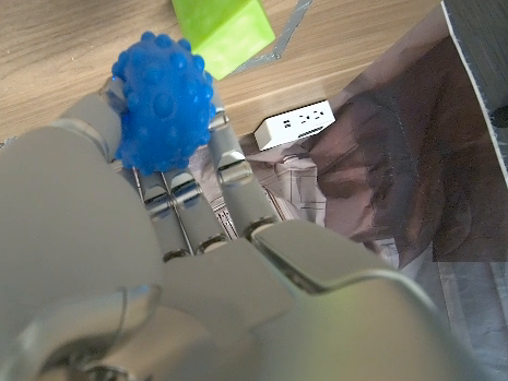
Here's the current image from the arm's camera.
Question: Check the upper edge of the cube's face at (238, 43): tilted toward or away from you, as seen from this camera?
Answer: toward me

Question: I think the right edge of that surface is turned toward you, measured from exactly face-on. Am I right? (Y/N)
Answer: N

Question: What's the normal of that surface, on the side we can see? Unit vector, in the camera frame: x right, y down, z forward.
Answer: [0.31, 0.94, -0.14]

